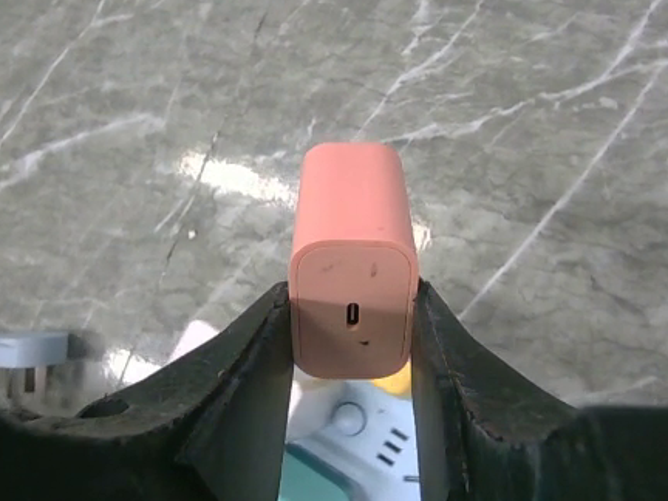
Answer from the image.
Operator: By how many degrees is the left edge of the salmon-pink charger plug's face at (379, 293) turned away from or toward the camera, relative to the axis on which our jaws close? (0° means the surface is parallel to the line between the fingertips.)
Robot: Toward by 2°.
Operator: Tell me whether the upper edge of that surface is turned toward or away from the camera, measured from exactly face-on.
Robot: Toward.
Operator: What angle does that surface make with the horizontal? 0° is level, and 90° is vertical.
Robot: 45°.
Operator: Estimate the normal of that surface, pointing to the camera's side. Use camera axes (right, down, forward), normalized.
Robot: [-0.03, 0.58, -0.81]
